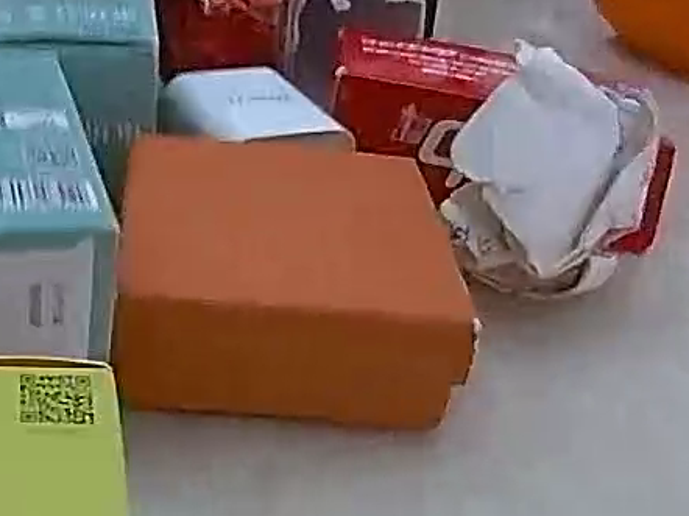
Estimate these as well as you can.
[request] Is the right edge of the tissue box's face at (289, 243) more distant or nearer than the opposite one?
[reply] More distant
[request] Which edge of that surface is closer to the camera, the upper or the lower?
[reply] The lower edge
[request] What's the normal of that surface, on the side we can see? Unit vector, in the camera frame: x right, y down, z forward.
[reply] [0.15, -0.83, -0.53]
